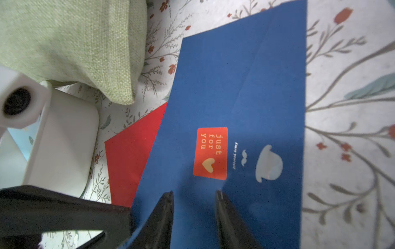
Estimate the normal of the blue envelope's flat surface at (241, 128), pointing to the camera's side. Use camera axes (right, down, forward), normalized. x=-0.46, y=-0.22, z=-0.86
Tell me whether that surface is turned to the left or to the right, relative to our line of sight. To the left.
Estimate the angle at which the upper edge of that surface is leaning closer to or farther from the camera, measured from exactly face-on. Farther from the camera by 11 degrees.
